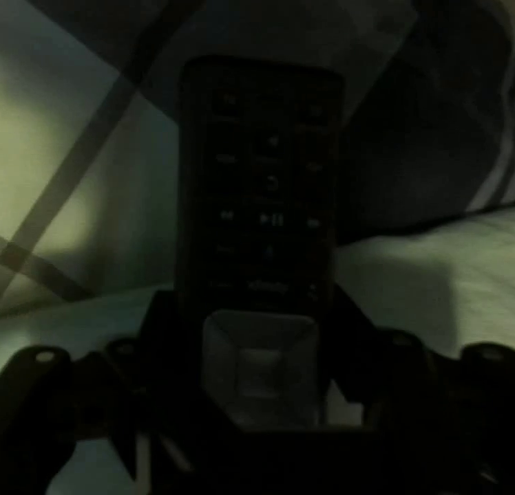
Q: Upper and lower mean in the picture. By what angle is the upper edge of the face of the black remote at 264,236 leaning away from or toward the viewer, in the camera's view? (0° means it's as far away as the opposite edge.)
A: 5 degrees away from the viewer
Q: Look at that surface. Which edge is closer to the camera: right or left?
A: the left edge
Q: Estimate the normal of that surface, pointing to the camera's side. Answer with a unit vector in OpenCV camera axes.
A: (0.22, -0.06, -0.97)
